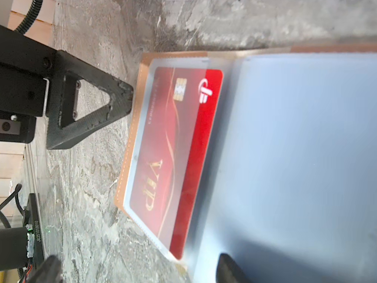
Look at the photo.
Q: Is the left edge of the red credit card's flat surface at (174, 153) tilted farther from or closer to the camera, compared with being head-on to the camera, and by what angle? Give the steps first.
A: Normal (right, down, forward): x=-0.73, y=-0.09, z=-0.68
Result: 50° farther from the camera.
